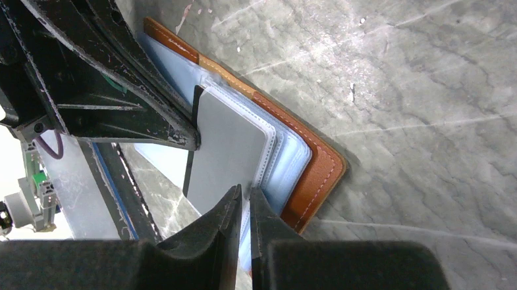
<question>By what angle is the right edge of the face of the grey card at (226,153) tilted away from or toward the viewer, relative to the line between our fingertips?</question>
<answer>41 degrees toward the viewer.</answer>
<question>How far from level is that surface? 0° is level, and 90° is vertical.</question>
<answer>2 degrees.</answer>
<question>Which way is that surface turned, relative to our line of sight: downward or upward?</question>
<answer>Downward.</answer>
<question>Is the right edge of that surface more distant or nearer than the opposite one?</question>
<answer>Nearer.</answer>
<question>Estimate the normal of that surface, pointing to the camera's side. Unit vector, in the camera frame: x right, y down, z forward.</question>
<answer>[-0.66, 0.24, -0.71]</answer>
